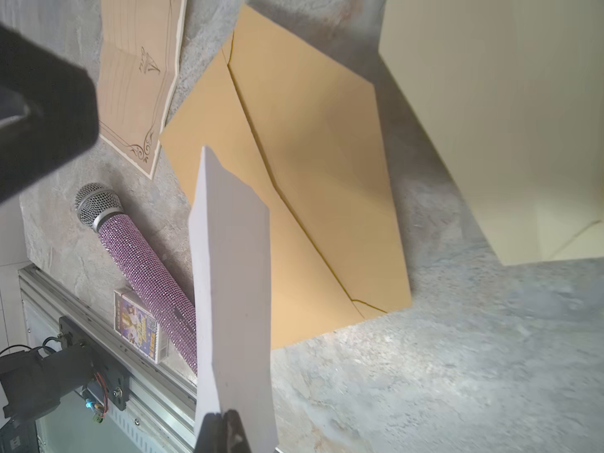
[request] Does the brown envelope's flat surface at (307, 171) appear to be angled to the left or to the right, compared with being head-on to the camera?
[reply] to the left
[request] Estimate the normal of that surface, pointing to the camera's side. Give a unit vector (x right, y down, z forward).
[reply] [-0.37, 0.11, -0.92]
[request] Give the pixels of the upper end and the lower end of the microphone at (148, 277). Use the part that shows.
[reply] (86, 184) and (206, 365)
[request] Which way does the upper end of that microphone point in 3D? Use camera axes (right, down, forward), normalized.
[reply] [-0.67, -0.73, 0.15]
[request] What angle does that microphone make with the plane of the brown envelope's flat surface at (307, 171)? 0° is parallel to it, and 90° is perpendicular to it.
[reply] 1 deg
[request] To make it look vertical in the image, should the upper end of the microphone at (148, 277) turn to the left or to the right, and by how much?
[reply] turn it 33 deg to the right
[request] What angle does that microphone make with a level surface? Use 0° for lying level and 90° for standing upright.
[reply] 1 deg
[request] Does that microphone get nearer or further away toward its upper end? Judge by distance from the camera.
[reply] further away
